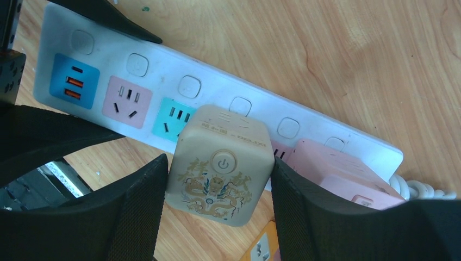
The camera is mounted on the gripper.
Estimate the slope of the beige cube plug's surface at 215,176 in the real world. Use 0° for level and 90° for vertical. 4°
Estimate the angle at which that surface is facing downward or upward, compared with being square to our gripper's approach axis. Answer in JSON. {"direction": "up", "degrees": 33}
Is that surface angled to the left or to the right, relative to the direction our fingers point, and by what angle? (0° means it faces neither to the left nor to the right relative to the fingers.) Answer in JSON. {"direction": "none", "degrees": 0}
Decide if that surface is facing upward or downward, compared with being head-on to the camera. down
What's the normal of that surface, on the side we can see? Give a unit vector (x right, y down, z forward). x=0.00, y=0.28, z=-0.96
